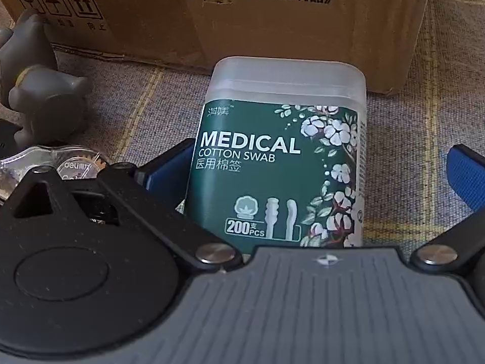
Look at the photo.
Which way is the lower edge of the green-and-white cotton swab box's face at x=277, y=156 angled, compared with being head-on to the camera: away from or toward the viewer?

toward the viewer

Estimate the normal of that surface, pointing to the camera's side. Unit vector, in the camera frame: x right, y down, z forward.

x=-0.21, y=-0.32, z=-0.92

